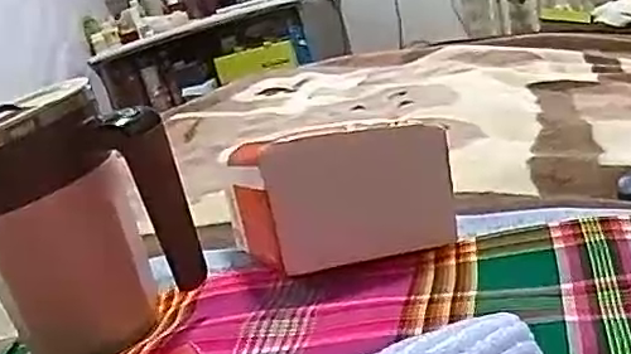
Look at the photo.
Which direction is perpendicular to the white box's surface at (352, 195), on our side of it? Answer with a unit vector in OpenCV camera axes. x=0.24, y=0.05, z=-0.97
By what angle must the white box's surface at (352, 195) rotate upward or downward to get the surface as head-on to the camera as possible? turn it 5° upward
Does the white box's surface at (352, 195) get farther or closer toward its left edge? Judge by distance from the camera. closer
